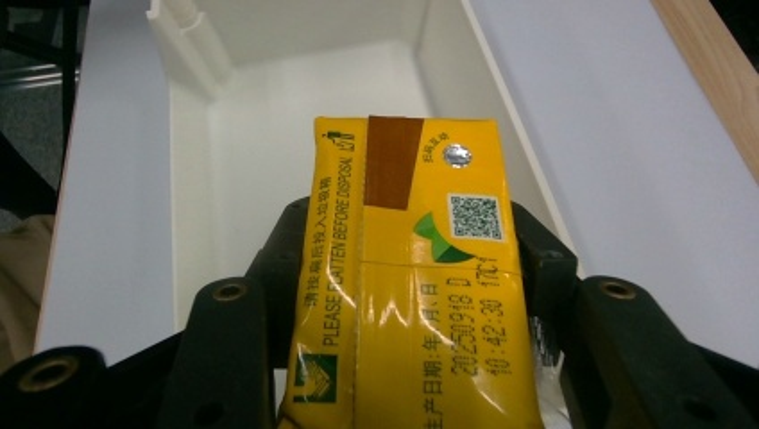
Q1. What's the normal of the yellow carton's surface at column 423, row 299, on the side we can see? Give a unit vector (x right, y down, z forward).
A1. (0.01, -0.43, -0.90)

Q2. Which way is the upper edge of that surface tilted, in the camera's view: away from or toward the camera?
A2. away from the camera

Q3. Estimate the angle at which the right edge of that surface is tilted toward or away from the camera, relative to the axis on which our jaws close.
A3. 0 deg

